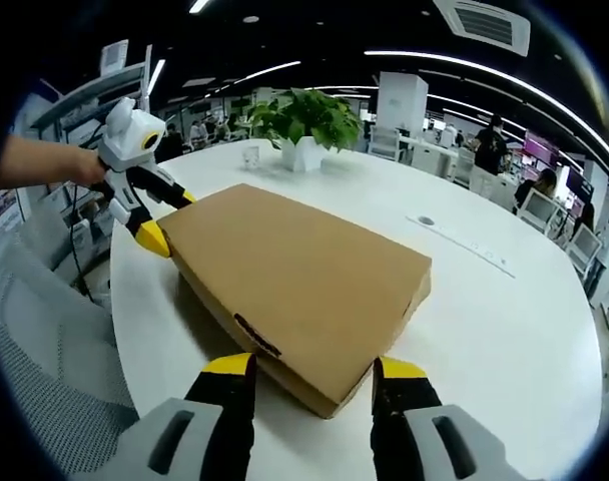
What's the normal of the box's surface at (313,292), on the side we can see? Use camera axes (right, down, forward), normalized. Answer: [-0.01, -0.83, -0.55]
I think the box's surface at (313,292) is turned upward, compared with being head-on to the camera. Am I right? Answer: Yes.
